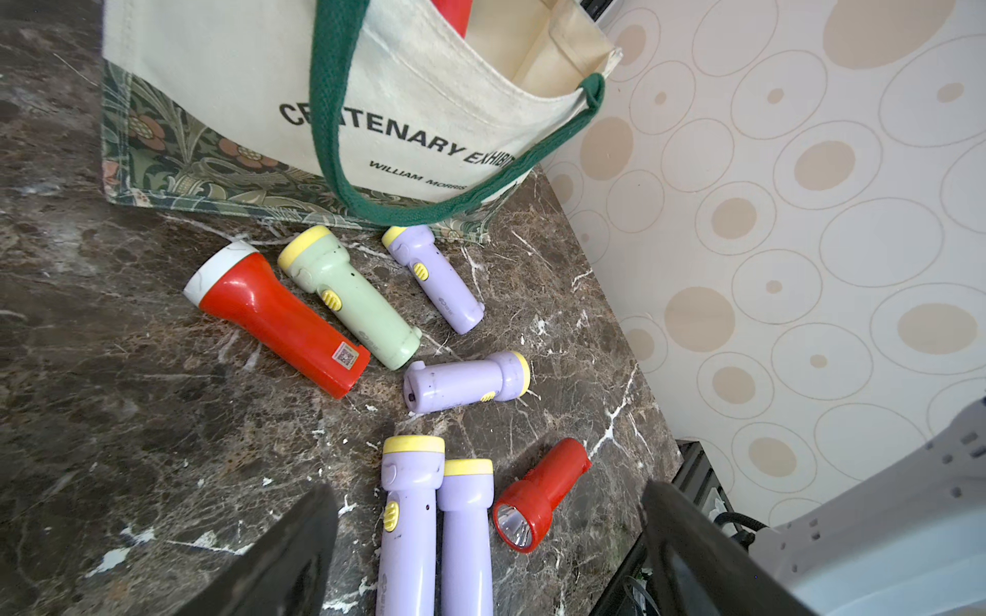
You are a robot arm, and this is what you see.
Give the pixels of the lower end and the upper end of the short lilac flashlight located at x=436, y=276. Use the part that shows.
x=474, y=327 and x=395, y=222
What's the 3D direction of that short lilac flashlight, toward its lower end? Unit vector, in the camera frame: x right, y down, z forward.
[0.61, 0.77, 0.17]
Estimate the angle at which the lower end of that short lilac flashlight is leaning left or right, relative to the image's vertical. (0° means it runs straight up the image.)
Right by 37°
